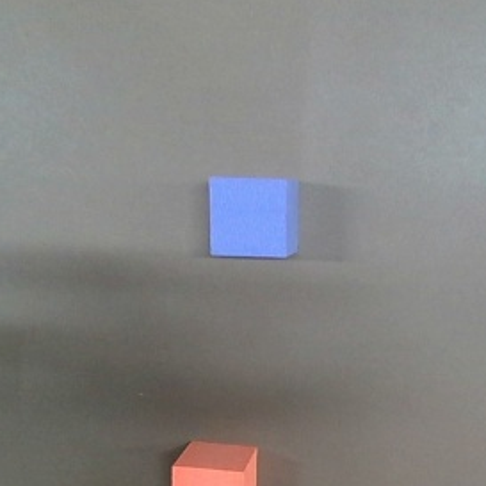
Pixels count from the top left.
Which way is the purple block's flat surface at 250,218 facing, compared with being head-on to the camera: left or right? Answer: left
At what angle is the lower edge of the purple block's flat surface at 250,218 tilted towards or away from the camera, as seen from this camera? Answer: 4° away
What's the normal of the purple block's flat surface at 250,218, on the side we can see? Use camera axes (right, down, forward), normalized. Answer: (-0.22, 0.10, -0.97)
